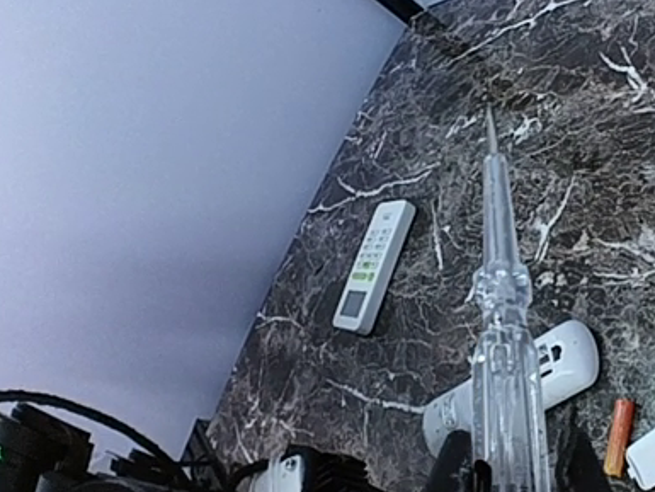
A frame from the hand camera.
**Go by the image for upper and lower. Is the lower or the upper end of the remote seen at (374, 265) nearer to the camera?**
lower

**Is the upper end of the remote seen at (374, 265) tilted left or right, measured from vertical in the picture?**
right

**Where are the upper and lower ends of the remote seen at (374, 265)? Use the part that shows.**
(400, 198) and (348, 331)

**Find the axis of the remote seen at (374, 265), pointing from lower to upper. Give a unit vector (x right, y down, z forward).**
(0.39, -0.90, 0.20)

